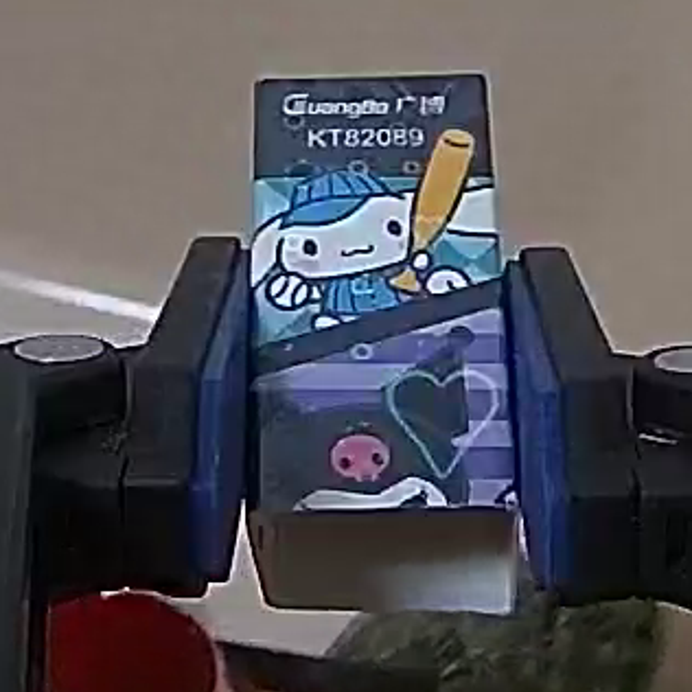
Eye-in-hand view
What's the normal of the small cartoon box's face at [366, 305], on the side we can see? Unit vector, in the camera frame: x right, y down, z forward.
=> x=-0.06, y=-0.56, z=-0.82
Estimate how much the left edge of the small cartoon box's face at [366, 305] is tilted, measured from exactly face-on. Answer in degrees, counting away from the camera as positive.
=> 4
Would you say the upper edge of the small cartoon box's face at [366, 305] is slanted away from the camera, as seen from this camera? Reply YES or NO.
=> YES
